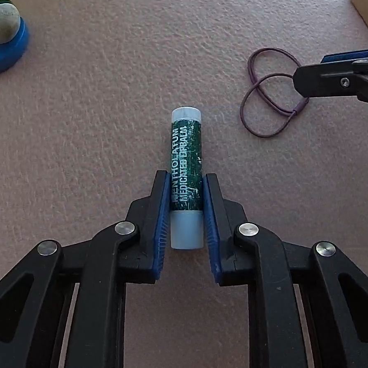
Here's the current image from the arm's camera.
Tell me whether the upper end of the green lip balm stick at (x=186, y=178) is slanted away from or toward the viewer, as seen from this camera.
away
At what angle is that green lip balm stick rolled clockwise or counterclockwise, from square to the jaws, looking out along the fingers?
1 deg CCW
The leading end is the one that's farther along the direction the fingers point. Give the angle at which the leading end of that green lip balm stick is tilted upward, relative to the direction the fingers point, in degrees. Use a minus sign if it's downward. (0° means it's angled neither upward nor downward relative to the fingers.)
50
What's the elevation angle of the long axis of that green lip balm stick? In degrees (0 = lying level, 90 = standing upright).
1 deg
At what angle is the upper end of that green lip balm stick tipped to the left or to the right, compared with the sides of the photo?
0 deg
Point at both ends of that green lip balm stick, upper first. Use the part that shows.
(x=185, y=106) and (x=186, y=249)
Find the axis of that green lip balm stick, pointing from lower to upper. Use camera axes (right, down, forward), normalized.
[0.00, -0.99, 0.14]
